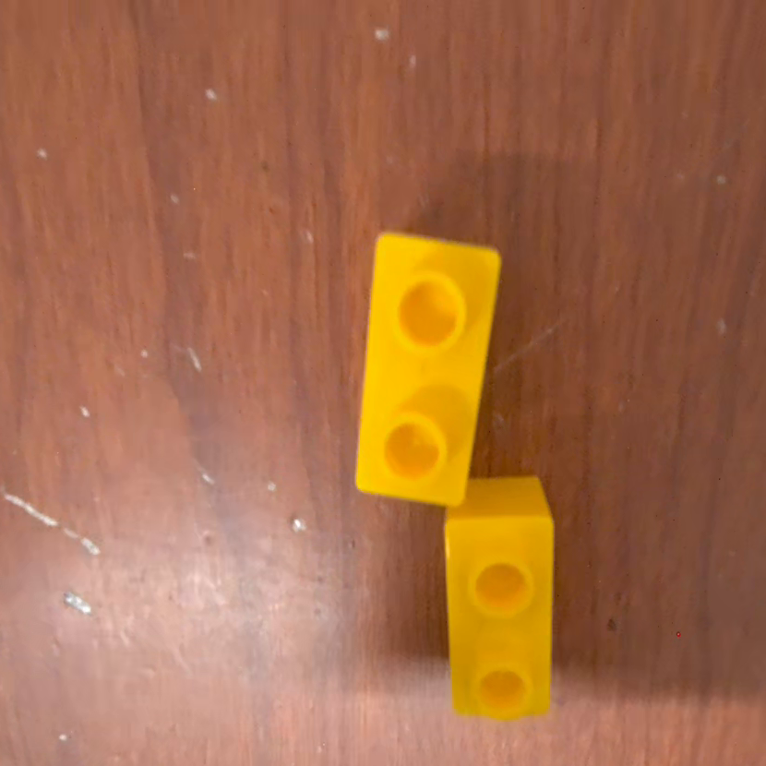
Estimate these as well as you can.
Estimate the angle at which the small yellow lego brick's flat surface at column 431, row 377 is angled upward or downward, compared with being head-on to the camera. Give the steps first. Normal (right, down, forward): (-0.10, 0.17, -0.98)
Result: 9° down.
